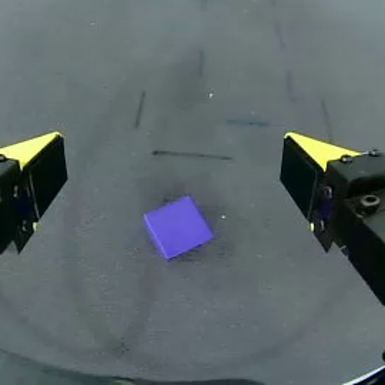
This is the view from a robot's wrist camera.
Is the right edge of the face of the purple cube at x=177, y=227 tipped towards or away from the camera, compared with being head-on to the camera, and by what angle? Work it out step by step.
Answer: Normal (right, down, forward): x=0.13, y=-0.28, z=-0.95
Result: Away from the camera by 5°
